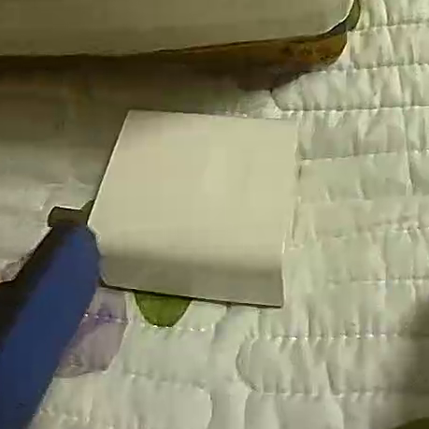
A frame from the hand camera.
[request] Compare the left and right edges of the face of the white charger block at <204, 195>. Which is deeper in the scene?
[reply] left
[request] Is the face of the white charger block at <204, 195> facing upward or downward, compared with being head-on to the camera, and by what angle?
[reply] up by 32 degrees
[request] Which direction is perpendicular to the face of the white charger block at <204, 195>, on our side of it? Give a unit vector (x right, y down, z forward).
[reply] x=-0.12, y=-0.49, z=-0.86
